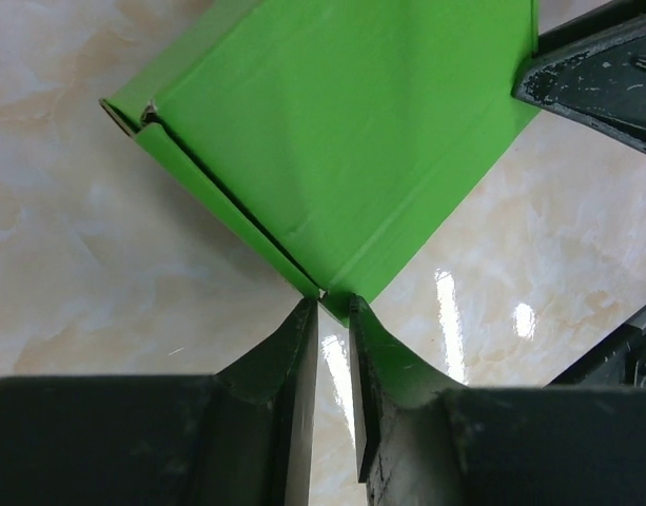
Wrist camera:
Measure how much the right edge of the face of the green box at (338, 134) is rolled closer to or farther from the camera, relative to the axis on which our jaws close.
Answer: 36 deg farther
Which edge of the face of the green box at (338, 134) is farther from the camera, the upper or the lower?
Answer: lower
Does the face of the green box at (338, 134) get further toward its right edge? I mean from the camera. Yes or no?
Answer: yes
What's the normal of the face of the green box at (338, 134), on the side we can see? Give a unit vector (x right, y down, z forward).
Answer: (0.56, 0.39, -0.73)
